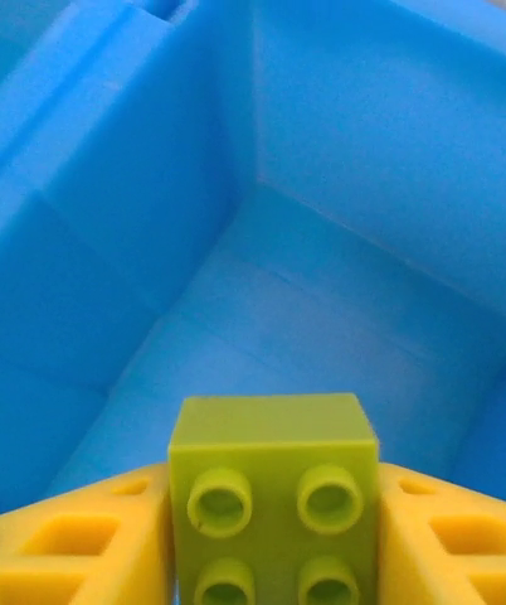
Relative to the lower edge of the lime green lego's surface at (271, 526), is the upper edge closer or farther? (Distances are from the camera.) closer
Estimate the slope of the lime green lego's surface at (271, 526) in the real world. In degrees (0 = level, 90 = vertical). 26 deg
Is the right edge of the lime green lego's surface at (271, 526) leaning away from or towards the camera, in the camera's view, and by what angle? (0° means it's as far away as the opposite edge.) away from the camera by 2 deg
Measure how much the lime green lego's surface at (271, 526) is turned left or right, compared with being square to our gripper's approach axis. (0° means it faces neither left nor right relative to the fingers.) right by 2 deg
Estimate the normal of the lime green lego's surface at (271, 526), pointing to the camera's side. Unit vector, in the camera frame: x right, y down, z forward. [0.00, 0.20, -0.98]
